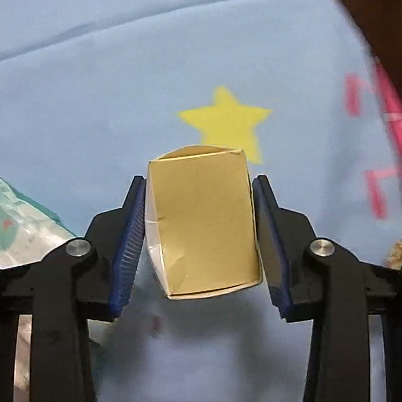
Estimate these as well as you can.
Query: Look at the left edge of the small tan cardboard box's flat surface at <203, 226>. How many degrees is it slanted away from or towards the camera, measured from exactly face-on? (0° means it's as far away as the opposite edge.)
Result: towards the camera by 2 degrees
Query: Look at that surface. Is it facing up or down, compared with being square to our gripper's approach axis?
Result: up
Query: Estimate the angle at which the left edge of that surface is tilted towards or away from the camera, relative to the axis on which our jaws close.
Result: 0 degrees
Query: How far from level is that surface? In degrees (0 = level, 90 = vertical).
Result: 7 degrees
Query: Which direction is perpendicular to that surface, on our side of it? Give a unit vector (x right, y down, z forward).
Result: (0.02, -0.05, -1.00)
